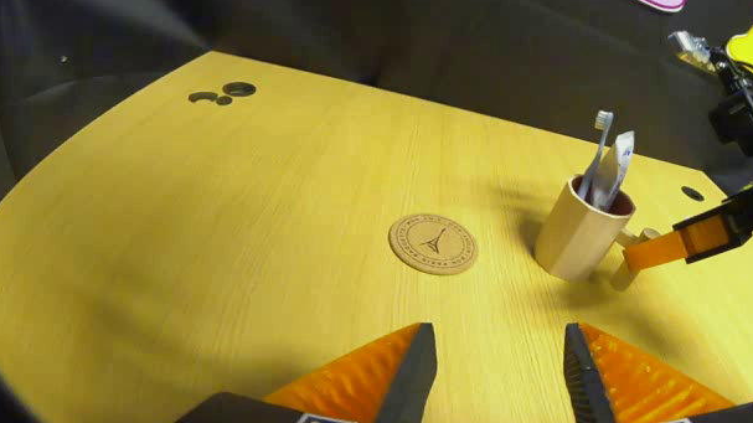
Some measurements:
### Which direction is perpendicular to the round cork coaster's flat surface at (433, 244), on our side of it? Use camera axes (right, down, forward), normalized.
(0.15, -0.72, -0.67)

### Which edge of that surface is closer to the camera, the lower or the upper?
lower

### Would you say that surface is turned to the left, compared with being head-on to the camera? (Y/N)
N

